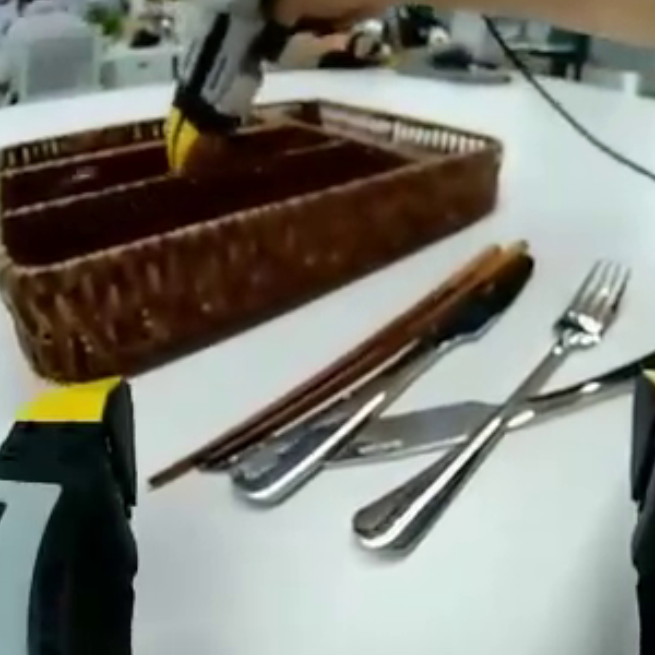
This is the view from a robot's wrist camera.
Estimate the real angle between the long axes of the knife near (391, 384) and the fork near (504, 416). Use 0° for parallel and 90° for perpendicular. 3 degrees
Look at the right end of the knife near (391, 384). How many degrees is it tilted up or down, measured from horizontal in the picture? Up by 39 degrees
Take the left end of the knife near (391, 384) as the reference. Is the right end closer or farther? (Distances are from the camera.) Farther
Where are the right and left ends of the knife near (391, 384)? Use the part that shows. (531, 259) and (239, 493)
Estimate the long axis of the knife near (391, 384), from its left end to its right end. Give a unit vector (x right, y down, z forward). [0.71, -0.42, 0.57]
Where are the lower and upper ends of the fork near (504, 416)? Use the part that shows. (367, 548) and (620, 264)
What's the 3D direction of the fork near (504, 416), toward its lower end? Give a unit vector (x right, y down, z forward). [-0.74, 0.40, -0.55]
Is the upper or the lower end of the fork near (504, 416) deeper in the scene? Upper
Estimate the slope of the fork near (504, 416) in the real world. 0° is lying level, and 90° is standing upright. 0 degrees
